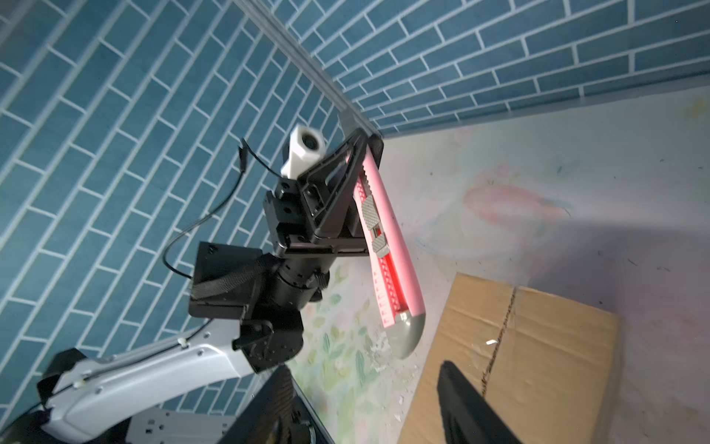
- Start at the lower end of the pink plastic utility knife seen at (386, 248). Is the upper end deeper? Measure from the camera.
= Yes
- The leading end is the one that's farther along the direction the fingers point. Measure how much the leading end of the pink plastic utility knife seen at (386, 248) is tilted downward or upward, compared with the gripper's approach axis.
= 40 degrees up
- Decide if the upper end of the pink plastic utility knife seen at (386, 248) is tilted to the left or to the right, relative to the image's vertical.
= Left
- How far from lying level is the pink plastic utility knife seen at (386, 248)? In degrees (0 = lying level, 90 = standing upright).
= 17 degrees
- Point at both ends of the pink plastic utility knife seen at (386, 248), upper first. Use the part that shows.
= (358, 150) and (416, 355)
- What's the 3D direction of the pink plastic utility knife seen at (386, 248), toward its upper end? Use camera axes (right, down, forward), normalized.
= (-0.23, -0.87, 0.43)
